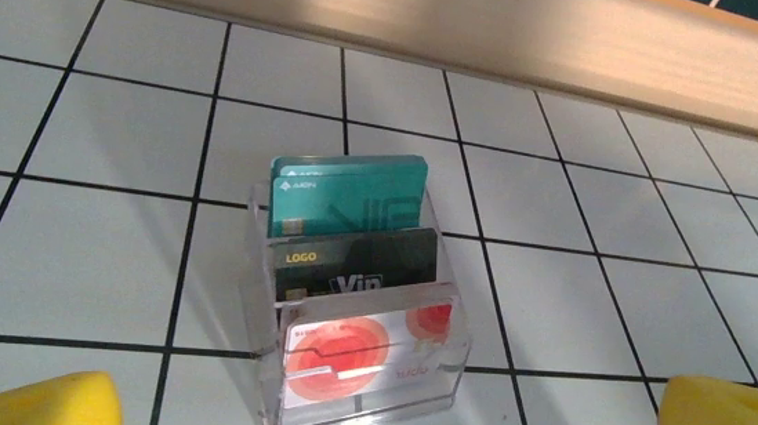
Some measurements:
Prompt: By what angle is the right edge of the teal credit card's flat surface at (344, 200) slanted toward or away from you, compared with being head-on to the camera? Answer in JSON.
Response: {"direction": "away", "degrees": 22}

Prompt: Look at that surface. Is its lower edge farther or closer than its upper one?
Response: farther

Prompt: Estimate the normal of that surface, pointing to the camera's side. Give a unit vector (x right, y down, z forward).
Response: x=0.42, y=0.19, z=-0.89

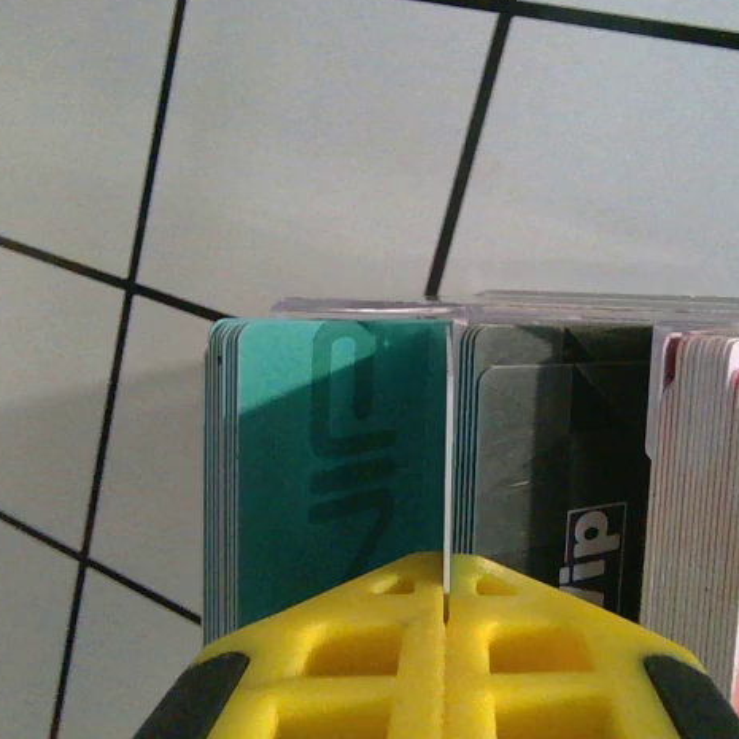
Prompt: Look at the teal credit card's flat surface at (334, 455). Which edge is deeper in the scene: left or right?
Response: right

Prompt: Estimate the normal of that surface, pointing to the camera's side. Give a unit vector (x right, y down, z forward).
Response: x=0.30, y=0.03, z=-0.95

